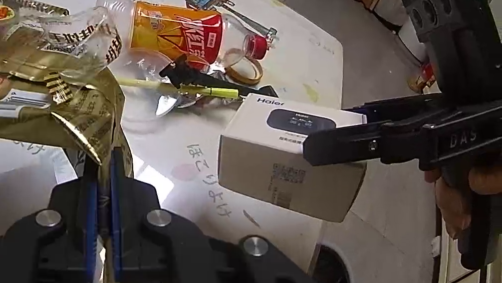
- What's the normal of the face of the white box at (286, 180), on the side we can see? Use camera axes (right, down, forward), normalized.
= x=-0.28, y=0.52, z=-0.81
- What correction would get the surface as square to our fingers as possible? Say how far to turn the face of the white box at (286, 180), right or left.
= turn it 41° right
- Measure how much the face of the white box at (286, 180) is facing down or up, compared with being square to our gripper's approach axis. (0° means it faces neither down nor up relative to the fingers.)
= 15° down
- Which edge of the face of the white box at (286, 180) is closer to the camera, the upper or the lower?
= upper
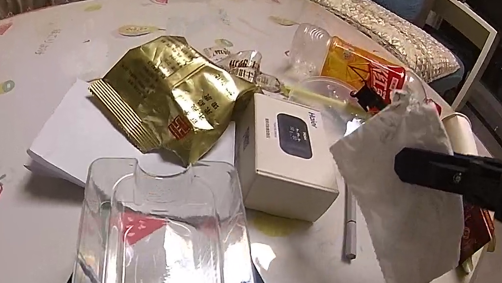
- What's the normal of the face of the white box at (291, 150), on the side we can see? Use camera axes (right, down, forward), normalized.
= x=0.28, y=-0.71, z=-0.64
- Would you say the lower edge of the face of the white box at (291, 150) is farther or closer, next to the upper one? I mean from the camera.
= closer
